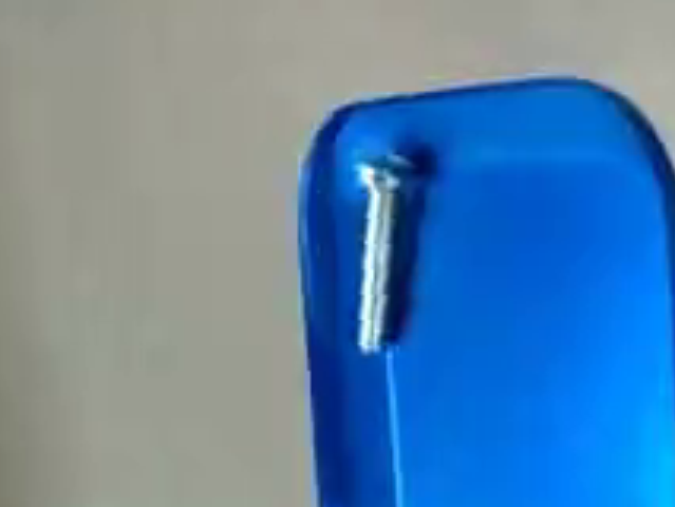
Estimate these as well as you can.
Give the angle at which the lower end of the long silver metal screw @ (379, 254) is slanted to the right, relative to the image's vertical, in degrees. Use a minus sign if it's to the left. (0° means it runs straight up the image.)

-4

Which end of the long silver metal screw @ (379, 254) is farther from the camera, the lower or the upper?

the lower end

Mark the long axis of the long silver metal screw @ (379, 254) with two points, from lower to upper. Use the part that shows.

(372, 353) and (386, 155)

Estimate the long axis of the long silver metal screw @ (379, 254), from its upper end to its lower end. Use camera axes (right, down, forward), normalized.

(-0.05, 0.94, 0.35)

